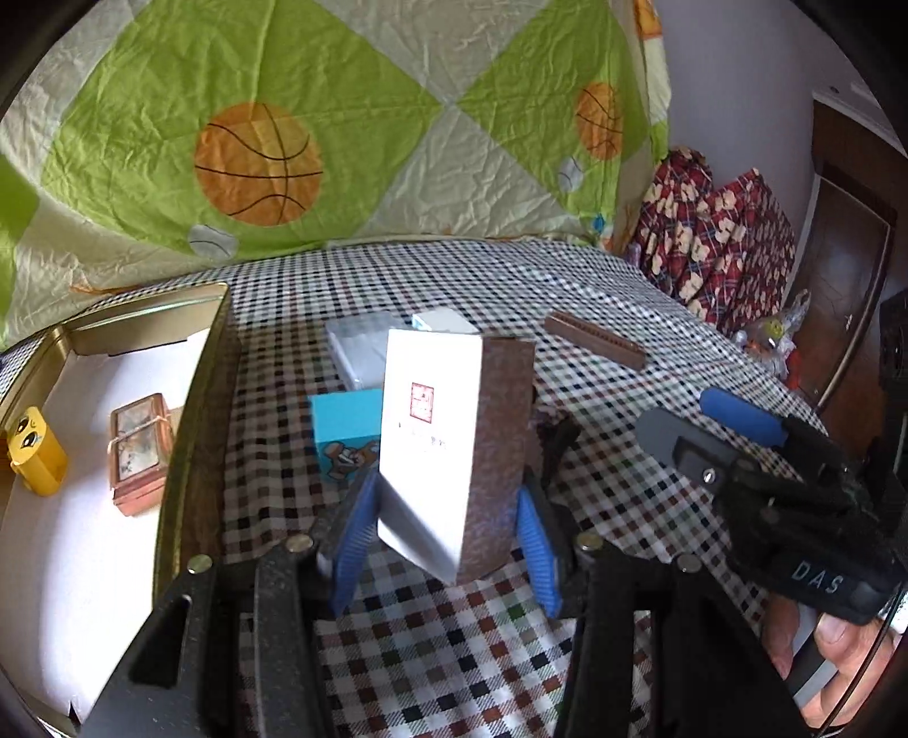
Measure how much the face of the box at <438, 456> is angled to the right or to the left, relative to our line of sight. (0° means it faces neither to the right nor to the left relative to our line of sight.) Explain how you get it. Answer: Normal (right, down, forward): x=-0.63, y=0.01, z=-0.78
Result: 42° left
